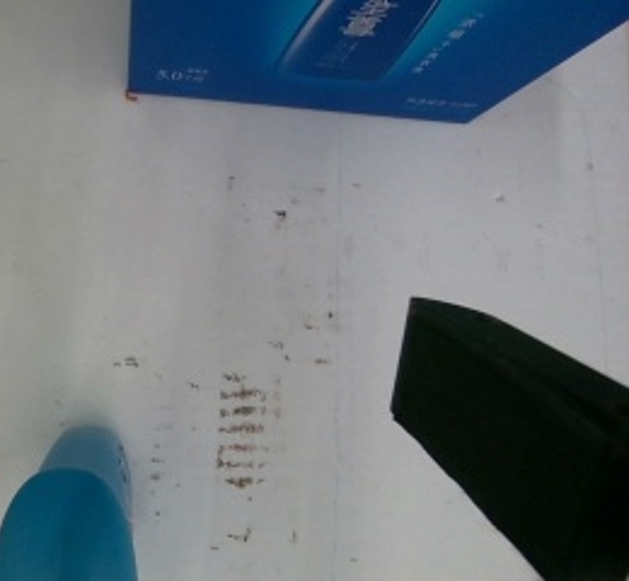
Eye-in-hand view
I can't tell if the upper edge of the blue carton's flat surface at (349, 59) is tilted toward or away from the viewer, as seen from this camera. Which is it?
Toward.

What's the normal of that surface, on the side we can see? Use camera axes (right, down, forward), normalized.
(-0.05, 0.99, -0.15)

